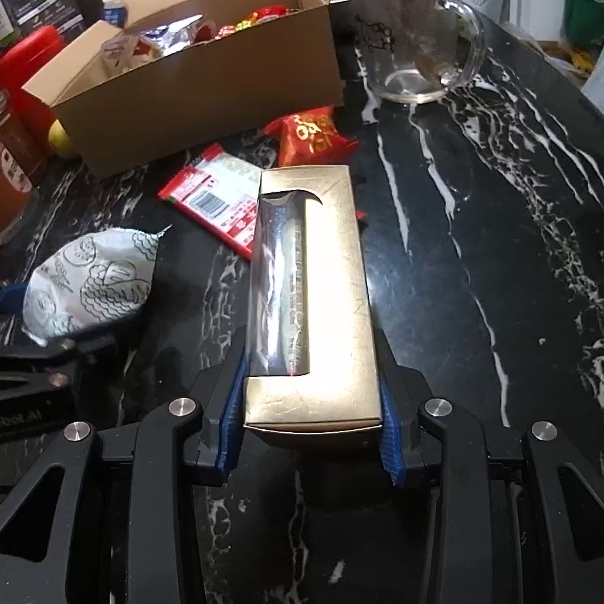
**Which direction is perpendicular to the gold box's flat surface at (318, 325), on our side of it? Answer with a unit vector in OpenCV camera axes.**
(-0.15, -0.51, -0.85)

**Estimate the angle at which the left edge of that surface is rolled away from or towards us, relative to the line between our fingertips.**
away from us by 8°

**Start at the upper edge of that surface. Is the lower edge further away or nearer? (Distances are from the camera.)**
nearer

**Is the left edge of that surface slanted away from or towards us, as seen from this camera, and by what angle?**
away from us by 7°

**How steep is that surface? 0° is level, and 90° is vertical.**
4°

